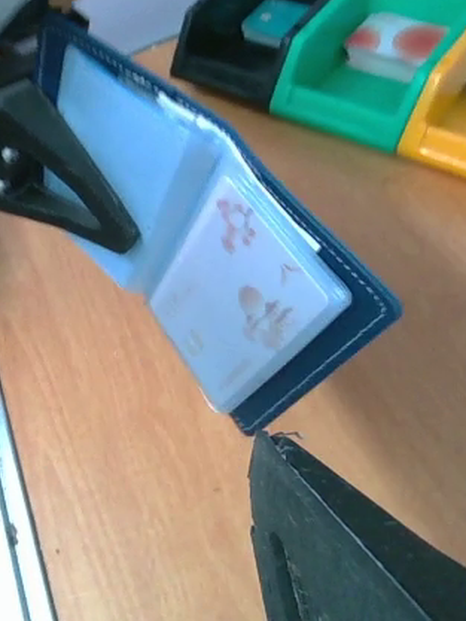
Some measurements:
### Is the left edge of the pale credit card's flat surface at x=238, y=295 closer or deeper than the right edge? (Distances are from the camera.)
deeper

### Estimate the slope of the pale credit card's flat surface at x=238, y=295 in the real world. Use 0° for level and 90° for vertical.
67 degrees

